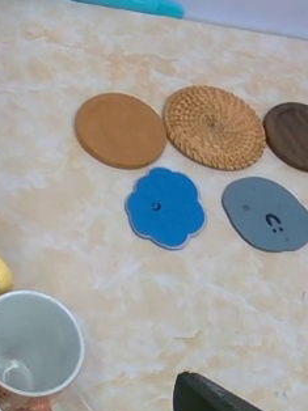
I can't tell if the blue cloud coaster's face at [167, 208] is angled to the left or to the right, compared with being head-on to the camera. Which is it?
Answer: To the right
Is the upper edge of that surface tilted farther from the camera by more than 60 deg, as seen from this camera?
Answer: No
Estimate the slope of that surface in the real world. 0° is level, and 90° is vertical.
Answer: 0 deg
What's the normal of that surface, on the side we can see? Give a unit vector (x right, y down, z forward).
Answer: [0.35, -0.57, -0.74]
